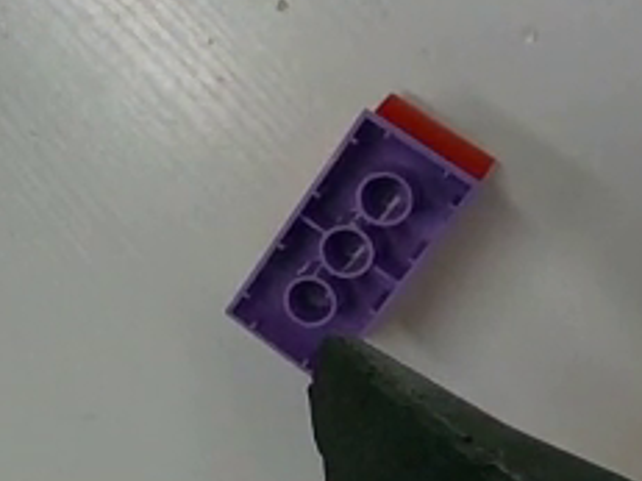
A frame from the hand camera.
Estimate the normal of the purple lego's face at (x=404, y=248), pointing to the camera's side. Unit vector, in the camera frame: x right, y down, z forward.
(-0.25, 0.16, -0.95)

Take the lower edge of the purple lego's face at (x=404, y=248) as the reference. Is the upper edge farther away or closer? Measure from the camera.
Closer

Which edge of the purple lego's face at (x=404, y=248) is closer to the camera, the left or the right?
Right

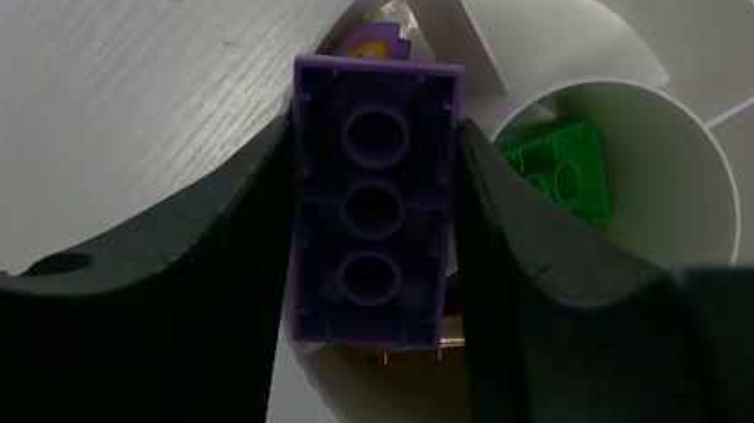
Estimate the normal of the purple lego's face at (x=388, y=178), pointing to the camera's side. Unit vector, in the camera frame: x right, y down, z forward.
(-0.08, 0.34, -0.94)

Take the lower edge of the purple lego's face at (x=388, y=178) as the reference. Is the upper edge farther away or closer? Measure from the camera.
Closer

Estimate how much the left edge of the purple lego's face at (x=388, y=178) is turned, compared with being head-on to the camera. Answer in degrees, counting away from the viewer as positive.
4

